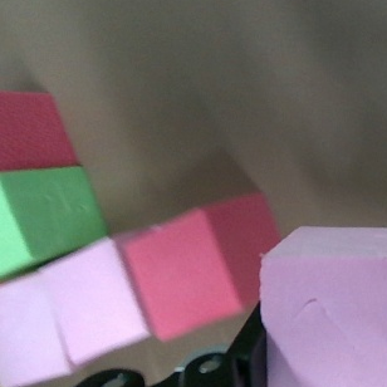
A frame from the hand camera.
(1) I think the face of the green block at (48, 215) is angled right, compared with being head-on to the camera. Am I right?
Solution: Yes.
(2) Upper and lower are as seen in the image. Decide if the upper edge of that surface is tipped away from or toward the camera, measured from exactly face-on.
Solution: Away.
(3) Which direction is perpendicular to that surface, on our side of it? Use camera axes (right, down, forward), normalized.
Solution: x=0.69, y=-0.37, z=-0.62
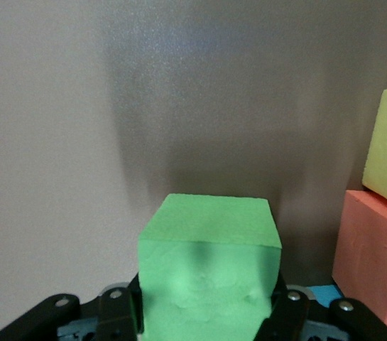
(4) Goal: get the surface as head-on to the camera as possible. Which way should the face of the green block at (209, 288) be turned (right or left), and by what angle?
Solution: Turn it right by 4°.
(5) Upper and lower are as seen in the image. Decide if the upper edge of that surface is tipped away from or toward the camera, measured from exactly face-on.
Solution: Toward.
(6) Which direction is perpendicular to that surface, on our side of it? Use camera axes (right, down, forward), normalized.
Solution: x=-0.12, y=0.21, z=-0.97
